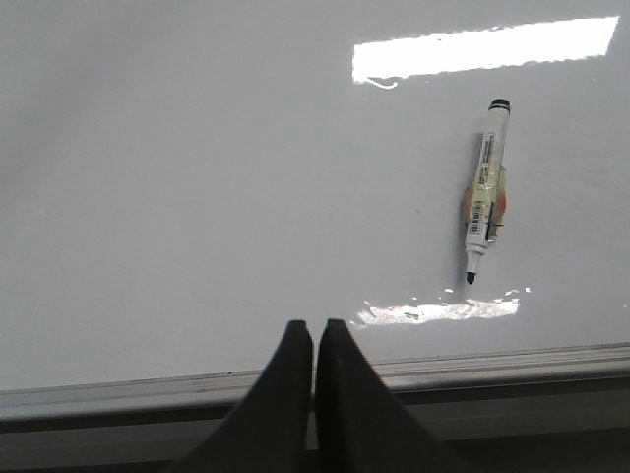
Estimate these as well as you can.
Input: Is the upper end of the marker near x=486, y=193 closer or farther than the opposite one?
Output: Farther.
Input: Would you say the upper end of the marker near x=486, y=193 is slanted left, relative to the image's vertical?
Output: No.
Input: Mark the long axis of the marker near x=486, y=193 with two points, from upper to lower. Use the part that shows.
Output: x=501, y=99 and x=471, y=283
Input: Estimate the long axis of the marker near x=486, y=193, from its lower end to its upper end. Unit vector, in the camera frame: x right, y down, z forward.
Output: [0.23, -0.96, 0.18]
